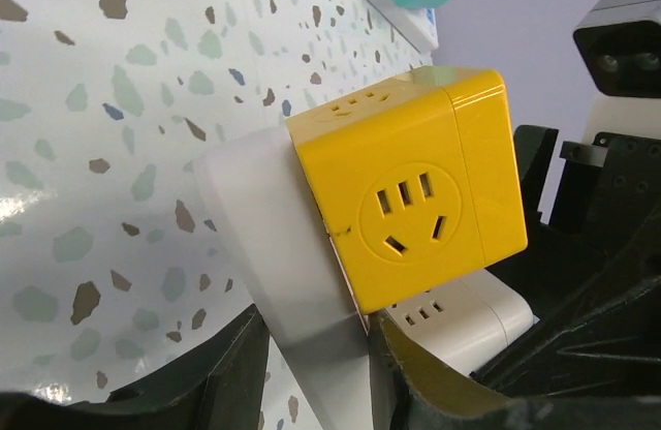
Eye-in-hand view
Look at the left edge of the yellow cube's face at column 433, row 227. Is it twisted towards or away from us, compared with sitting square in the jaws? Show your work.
Normal (right, down, forward): (0.16, 0.32, -0.93)
Line between the fingertips: (1.00, 0.01, 0.00)
Result: towards
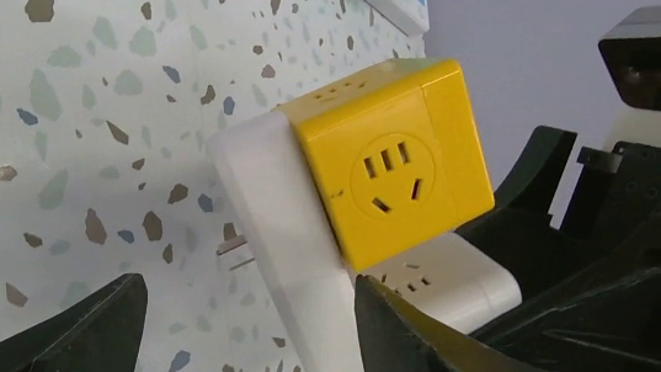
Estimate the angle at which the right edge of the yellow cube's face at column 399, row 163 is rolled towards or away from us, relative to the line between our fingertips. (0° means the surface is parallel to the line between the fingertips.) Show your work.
Normal (right, down, forward): (0.23, 0.23, -0.95)
Line between the fingertips: (0.99, 0.01, 0.13)
Result: 6° away
